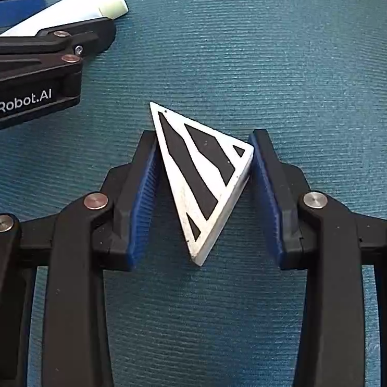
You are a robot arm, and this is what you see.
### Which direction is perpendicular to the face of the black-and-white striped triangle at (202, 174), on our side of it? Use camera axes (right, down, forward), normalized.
x=-0.06, y=-0.31, z=-0.95

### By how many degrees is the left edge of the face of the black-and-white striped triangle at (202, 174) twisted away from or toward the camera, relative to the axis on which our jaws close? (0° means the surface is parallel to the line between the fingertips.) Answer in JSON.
{"direction": "away", "degrees": 2}

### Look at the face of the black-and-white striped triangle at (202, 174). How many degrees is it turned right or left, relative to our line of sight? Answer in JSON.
{"direction": "left", "degrees": 2}

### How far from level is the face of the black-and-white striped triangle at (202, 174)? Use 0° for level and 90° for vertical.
4 degrees

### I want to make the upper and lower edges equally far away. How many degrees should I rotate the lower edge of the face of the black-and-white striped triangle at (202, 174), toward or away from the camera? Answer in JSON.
{"turn": "away", "degrees": 22}

